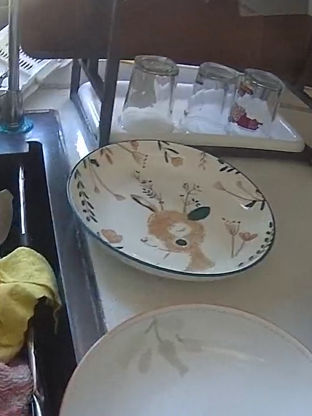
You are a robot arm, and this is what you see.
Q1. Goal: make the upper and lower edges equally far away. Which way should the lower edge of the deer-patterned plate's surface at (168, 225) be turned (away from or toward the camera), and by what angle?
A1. Turn it away from the camera by 48°

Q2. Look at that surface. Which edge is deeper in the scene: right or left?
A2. The right edge

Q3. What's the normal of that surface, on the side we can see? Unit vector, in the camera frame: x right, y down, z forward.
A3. (0.20, -0.75, -0.63)

